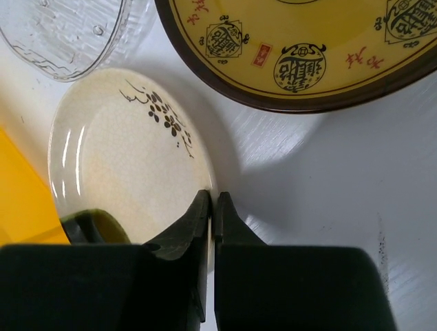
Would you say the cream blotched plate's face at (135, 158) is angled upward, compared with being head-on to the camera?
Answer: nope
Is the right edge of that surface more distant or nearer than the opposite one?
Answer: nearer
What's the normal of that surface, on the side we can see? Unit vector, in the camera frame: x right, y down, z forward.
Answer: x=-0.51, y=0.20, z=-0.84
